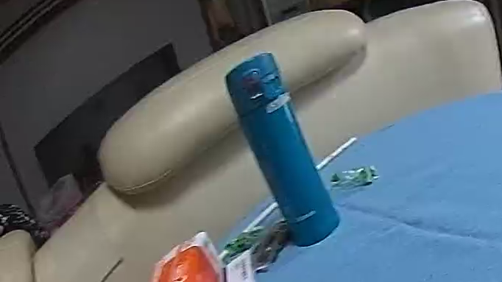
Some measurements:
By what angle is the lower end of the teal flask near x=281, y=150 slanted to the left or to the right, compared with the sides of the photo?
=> 24° right
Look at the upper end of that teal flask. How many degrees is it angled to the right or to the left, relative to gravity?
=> 1° left
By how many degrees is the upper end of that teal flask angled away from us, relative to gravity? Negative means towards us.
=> -1
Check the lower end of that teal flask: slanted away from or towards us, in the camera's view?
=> Away
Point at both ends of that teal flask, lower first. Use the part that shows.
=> x=324, y=239 and x=245, y=58
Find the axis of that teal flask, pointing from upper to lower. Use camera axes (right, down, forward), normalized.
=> [0.46, 0.87, 0.19]
